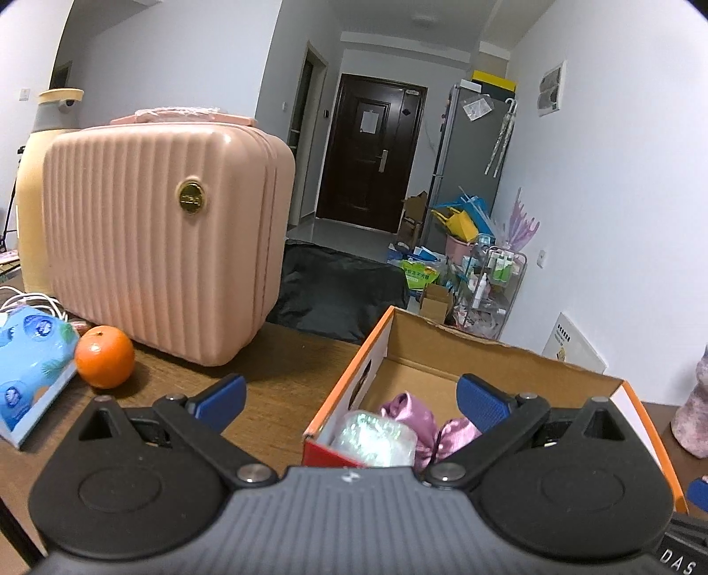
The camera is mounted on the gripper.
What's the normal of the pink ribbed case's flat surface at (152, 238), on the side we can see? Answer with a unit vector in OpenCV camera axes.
[-0.11, 0.36, -0.93]

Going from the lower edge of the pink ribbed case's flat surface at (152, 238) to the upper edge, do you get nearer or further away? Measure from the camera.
nearer

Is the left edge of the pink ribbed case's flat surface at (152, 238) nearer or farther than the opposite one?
farther

